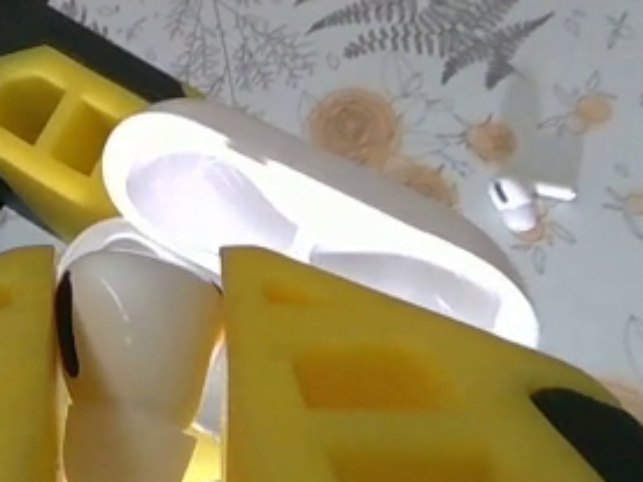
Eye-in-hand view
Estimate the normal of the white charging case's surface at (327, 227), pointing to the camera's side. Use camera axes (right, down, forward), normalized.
(-0.27, 0.58, -0.77)
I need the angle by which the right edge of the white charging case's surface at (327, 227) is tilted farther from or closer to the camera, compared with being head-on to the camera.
19 deg closer
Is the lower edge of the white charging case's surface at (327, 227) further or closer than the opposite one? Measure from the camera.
further
